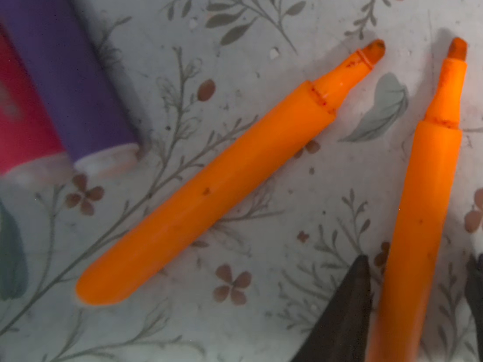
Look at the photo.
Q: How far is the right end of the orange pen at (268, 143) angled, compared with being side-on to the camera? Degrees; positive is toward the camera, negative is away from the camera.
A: 32
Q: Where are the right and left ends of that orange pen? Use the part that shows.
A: (384, 43) and (84, 303)
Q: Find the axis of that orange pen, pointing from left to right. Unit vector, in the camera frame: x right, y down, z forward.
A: x=0.63, y=-0.57, z=-0.53
